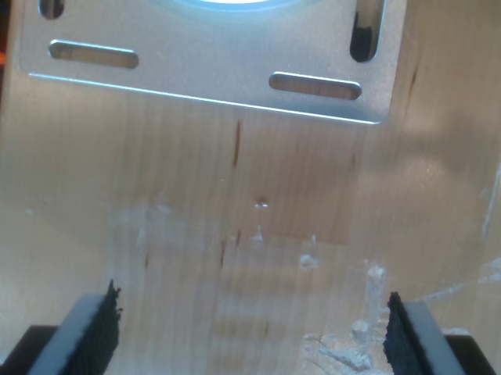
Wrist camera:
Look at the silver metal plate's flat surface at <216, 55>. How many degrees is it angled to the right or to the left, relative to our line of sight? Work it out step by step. Normal (right, down, forward): (-0.06, 0.17, -0.98)
Result: 8 degrees left
